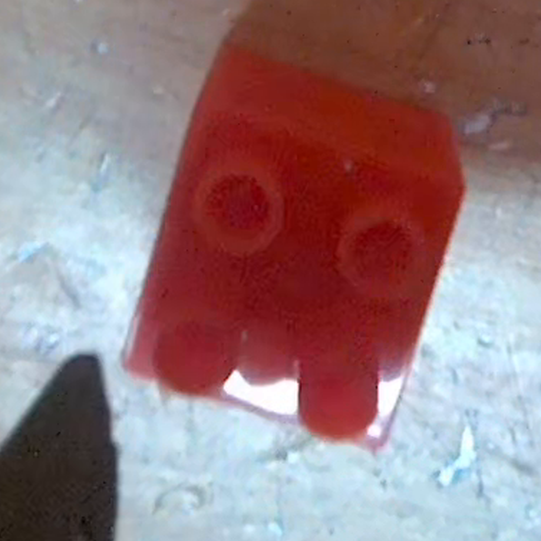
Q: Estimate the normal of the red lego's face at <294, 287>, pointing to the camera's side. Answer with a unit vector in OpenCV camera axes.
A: (-0.05, 0.40, -0.92)
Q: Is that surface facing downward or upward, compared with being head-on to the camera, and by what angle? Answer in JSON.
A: {"direction": "down", "degrees": 24}
